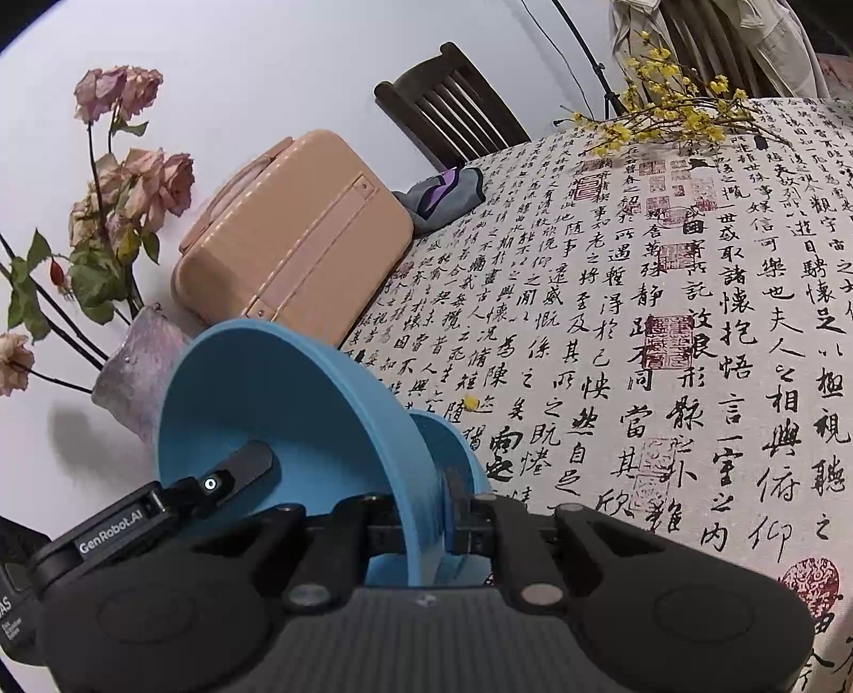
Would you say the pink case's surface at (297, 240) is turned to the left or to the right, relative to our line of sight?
right
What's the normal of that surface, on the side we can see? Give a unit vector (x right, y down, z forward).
x=0.68, y=0.02, z=-0.74
